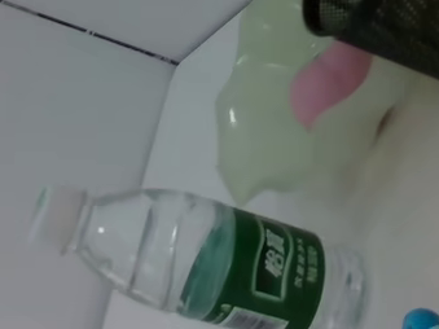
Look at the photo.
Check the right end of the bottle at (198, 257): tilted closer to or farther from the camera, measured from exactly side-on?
farther from the camera
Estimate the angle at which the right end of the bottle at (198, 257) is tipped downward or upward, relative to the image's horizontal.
downward by 15 degrees
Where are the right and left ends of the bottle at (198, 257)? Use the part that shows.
(364, 303) and (34, 213)
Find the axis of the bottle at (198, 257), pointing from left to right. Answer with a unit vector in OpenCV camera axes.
[0.95, 0.27, 0.15]
